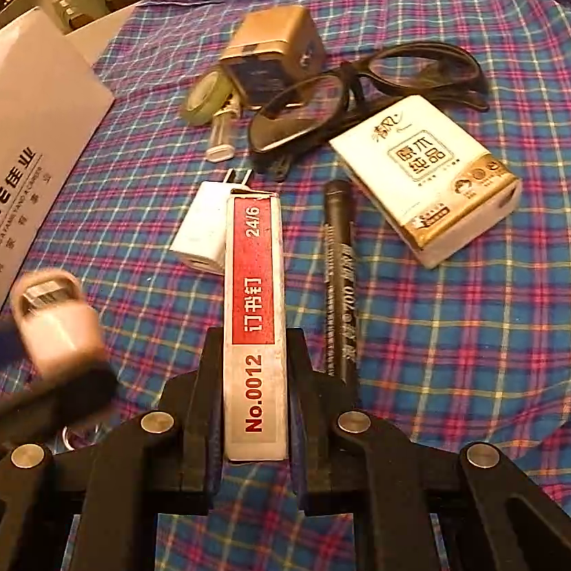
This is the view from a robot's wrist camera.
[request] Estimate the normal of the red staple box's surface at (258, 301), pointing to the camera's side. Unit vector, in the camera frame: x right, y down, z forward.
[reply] (0.10, -0.34, -0.94)
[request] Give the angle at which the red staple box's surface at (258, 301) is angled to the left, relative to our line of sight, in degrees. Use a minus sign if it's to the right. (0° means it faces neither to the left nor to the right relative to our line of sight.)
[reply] -2
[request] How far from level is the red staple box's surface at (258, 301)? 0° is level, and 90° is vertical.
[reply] 27 degrees
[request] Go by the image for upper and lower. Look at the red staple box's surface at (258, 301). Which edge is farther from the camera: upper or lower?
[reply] the upper edge
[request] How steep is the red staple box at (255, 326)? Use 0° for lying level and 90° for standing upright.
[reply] 8 degrees
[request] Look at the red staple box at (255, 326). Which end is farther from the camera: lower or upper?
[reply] the upper end
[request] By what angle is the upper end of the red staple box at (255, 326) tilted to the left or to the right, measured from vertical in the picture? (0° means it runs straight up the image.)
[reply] to the left by 1 degree
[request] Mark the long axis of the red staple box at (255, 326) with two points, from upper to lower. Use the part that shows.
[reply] (251, 187) and (258, 465)
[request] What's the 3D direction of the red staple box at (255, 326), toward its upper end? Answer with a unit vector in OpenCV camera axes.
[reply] (-0.05, -0.95, 0.32)
